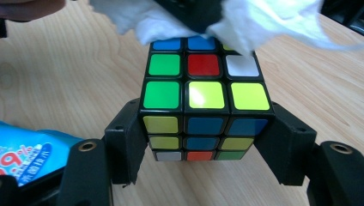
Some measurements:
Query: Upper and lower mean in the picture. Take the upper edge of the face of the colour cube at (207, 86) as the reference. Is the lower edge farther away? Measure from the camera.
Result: No.
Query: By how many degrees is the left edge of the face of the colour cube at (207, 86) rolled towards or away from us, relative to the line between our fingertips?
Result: 1 deg towards.
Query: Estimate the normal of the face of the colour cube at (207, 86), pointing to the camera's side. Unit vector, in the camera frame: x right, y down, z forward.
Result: (0.03, -0.56, -0.83)
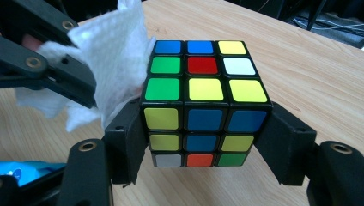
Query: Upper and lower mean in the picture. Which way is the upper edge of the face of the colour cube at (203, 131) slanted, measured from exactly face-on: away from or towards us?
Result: Towards.
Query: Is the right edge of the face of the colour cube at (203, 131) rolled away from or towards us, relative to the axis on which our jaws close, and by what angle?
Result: 1 deg away.
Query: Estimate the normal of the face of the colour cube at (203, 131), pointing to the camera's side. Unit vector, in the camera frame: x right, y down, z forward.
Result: (0.02, 0.67, -0.74)
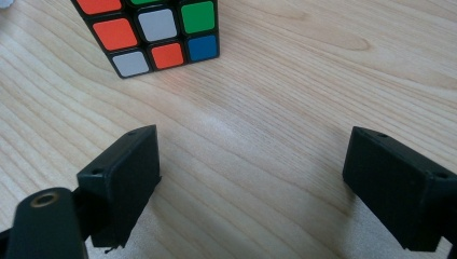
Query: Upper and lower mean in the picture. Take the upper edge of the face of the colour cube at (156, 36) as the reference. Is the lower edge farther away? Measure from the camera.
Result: Yes.
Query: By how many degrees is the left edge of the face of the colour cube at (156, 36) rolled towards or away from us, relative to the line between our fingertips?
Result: 16 deg towards.
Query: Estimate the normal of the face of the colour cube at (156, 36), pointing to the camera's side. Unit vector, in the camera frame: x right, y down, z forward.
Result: (0.28, 0.84, -0.46)
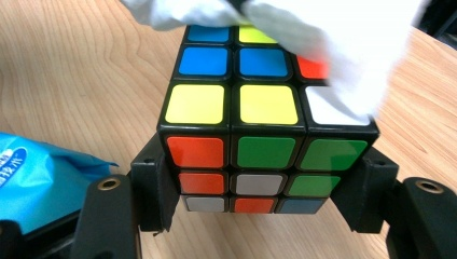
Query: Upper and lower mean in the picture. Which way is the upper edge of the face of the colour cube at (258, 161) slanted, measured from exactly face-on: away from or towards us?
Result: Towards.
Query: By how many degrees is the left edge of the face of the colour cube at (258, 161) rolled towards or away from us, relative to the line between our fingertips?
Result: 0 deg.
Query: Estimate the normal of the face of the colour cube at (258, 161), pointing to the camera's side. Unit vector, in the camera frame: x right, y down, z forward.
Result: (0.01, 0.76, -0.65)
